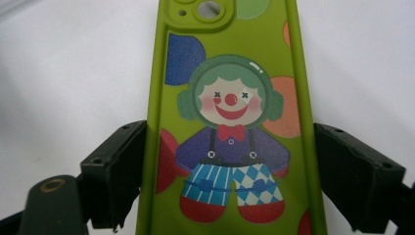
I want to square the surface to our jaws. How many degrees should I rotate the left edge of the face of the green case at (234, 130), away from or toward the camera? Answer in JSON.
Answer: {"turn": "toward", "degrees": 1}
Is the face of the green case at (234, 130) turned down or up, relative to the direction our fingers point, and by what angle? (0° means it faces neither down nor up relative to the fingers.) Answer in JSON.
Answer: {"direction": "up", "degrees": 36}
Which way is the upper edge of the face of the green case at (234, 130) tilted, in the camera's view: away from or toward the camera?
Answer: Away
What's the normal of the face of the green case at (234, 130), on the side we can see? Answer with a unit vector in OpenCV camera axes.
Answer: [-0.02, -0.31, -0.95]
